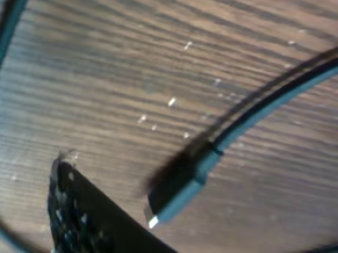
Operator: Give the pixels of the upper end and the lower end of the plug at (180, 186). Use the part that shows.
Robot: (215, 147) and (145, 223)
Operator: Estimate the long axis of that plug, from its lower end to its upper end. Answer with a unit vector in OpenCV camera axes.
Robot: (0.58, -0.76, -0.30)
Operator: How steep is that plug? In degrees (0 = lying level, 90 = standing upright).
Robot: 10 degrees
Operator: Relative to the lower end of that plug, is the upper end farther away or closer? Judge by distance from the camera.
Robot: Closer
